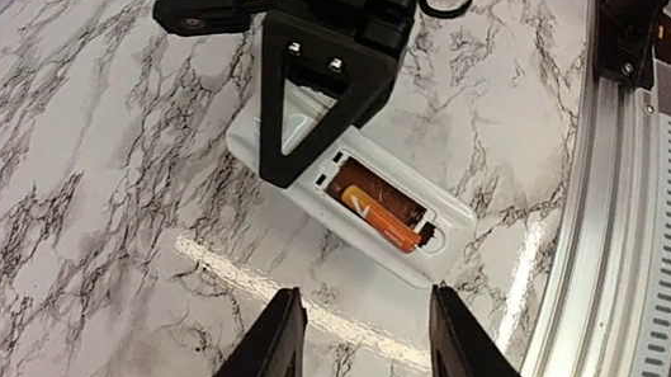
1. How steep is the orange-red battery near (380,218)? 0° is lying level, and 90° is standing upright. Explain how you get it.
Ends: right (415,247); left (345,189)
Axis, left to right (right, down, forward): (0.74, 0.64, -0.22)
Up: (-0.05, -0.38, -0.93)
Result: 4 deg
